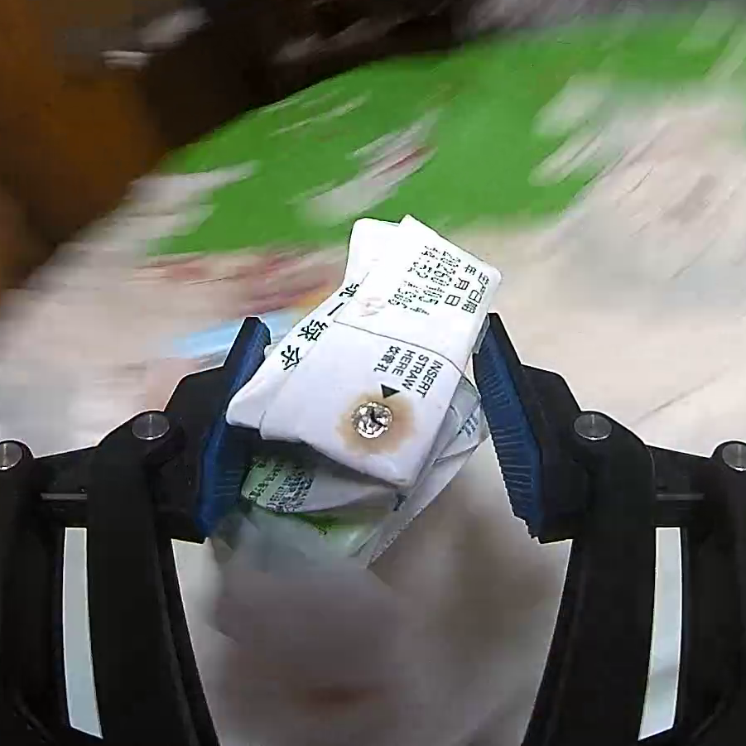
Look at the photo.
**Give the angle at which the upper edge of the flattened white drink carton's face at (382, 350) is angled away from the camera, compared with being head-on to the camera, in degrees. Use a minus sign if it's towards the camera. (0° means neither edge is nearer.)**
31

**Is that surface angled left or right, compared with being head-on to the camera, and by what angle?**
17° right.

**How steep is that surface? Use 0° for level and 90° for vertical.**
35°.

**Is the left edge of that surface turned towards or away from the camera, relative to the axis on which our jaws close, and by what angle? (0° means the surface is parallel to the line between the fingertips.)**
14° towards.

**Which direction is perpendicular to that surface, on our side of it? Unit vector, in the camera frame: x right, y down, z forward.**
x=0.24, y=-0.46, z=-0.86

